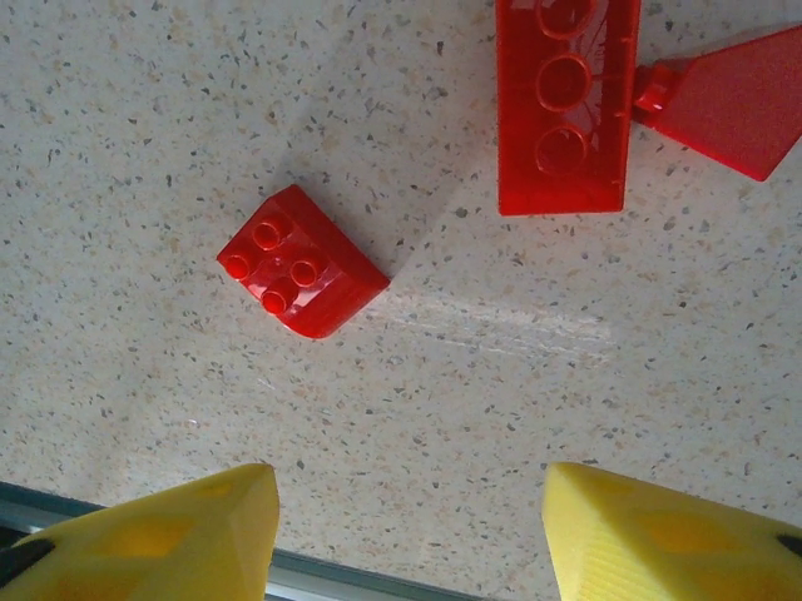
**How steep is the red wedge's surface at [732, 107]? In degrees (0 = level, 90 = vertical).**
1°

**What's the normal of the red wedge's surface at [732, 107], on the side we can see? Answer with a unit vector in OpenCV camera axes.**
x=-0.21, y=0.42, z=-0.88

